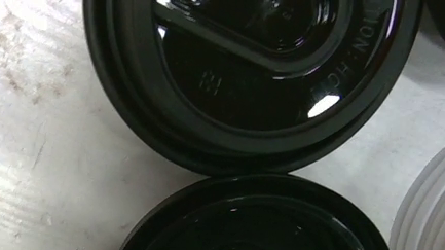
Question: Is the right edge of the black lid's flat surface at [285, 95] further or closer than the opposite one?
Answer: Further.

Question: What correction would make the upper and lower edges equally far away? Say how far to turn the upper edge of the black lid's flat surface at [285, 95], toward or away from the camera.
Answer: Turn it away from the camera by 6 deg.

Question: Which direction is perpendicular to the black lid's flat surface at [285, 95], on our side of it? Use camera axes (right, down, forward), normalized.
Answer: x=0.26, y=0.14, z=-0.96

